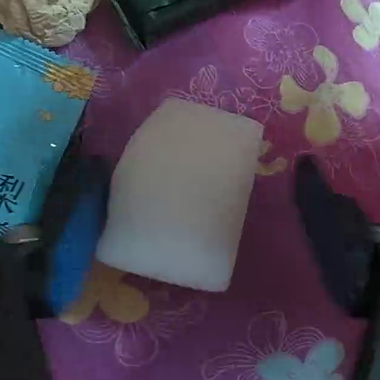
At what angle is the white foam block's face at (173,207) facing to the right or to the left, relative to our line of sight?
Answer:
to the right by 6 deg
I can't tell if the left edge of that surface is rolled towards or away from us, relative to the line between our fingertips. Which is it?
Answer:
towards us
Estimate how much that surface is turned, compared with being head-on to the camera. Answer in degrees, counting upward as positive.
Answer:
6
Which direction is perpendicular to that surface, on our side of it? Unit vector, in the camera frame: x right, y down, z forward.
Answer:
x=0.15, y=-0.16, z=-0.98
